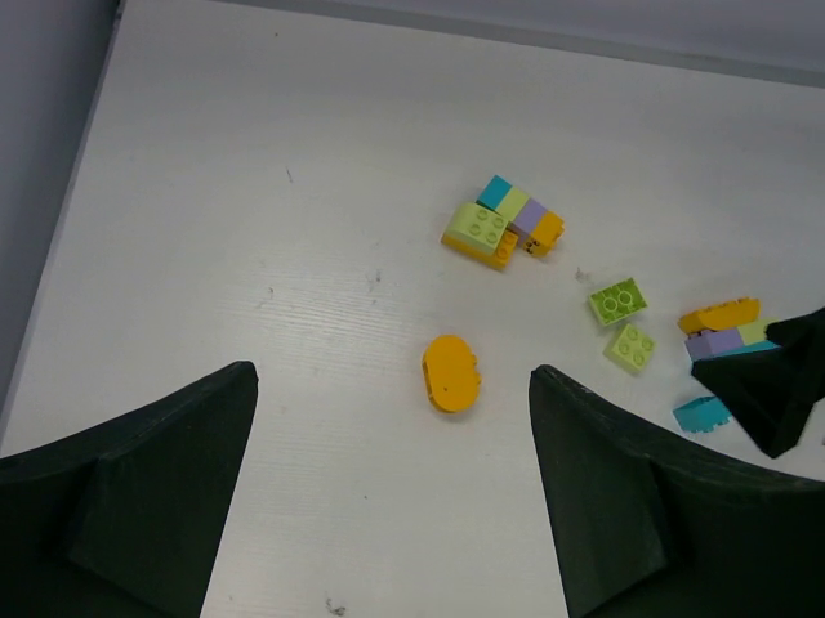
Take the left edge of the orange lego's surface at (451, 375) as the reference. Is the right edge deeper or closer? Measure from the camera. Deeper
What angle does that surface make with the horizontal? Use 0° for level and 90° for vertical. 1°
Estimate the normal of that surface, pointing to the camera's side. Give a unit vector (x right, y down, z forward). (0.09, -0.25, -0.96)
